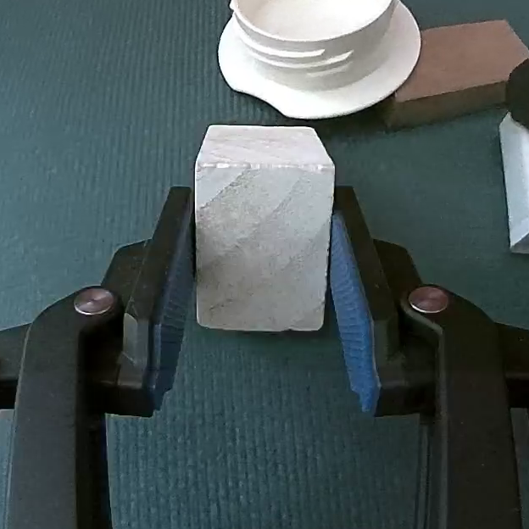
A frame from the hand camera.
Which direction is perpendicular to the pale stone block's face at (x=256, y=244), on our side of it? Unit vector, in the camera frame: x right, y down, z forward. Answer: (0.05, 0.44, -0.90)
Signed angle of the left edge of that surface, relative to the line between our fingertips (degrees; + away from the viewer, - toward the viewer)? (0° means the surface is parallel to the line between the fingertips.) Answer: -3
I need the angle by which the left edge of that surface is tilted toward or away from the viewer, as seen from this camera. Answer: Toward by 2 deg
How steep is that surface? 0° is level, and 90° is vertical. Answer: 46 deg
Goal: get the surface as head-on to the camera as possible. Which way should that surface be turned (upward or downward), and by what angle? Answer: Turn it up by 24 deg
